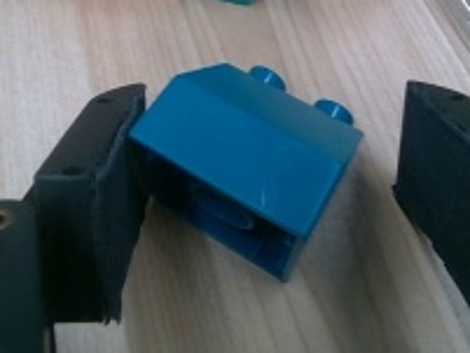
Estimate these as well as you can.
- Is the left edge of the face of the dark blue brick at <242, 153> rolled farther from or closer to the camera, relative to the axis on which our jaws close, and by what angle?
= farther by 6 degrees
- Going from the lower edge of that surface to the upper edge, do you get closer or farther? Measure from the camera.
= farther
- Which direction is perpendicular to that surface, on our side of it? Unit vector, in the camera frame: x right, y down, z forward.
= x=-0.09, y=-0.37, z=-0.92
